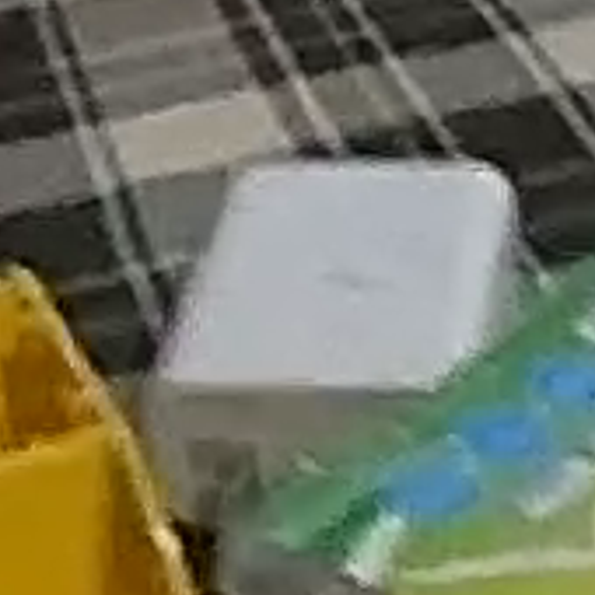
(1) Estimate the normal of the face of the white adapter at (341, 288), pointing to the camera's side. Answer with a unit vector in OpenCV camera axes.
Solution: (-0.12, -0.83, -0.55)
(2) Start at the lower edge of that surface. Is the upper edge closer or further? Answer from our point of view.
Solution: further
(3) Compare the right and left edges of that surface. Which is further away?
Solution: the left edge
